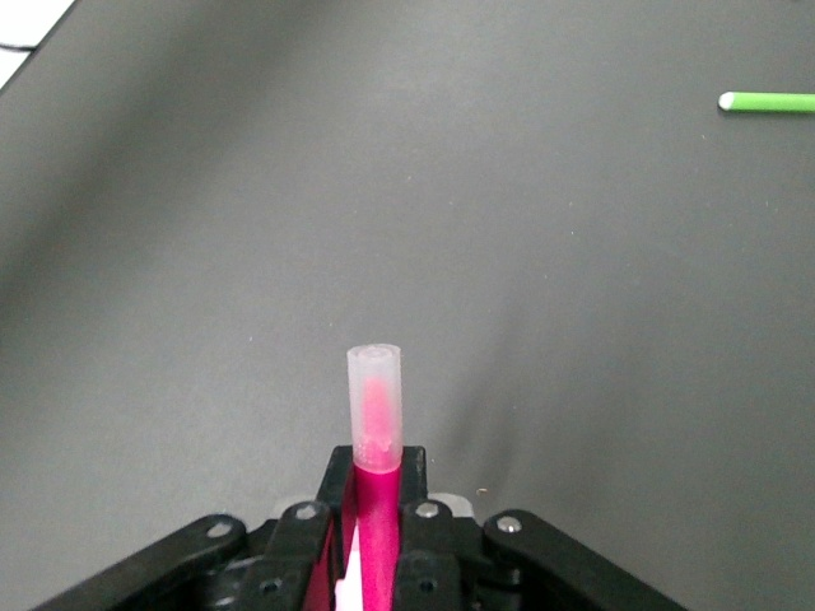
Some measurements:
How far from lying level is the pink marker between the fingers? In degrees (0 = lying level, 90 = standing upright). 22°
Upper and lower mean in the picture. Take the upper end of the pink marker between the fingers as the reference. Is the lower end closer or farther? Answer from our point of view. farther
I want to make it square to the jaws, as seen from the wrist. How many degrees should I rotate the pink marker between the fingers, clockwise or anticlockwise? 0°
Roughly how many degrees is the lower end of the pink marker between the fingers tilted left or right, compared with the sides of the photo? right by 2°
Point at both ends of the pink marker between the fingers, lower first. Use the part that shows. x=383, y=610 and x=373, y=345
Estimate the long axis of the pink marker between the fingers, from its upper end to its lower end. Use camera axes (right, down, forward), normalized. [0.02, 0.99, 0.14]
